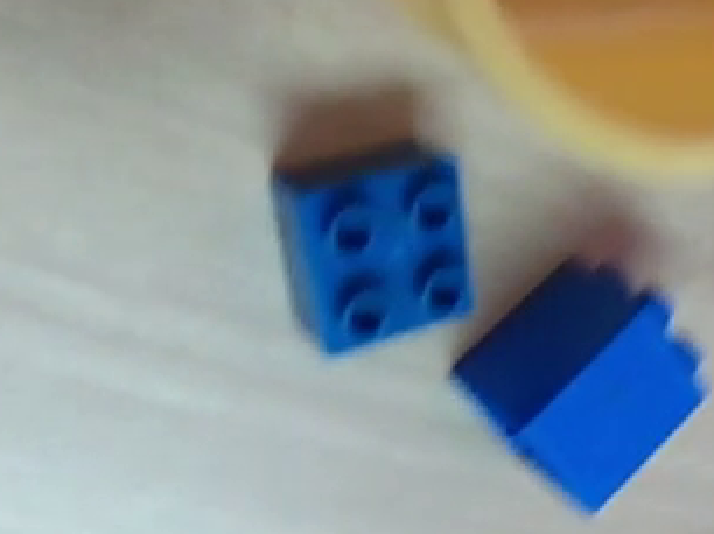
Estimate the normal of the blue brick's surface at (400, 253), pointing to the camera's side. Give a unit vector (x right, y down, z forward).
[0.35, 0.26, -0.90]

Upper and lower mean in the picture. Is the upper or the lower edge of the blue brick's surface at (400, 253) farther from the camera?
the lower edge

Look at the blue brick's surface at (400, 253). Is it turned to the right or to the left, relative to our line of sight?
to the right

